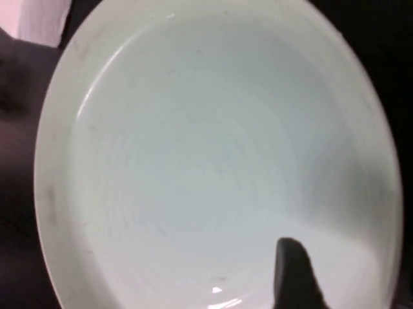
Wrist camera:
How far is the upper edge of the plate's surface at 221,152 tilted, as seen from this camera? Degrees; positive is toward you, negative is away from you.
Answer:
2
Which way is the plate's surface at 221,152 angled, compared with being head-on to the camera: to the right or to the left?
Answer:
to the left
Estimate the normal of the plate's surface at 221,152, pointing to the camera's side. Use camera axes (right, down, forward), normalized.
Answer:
(-0.58, 0.04, -0.82)
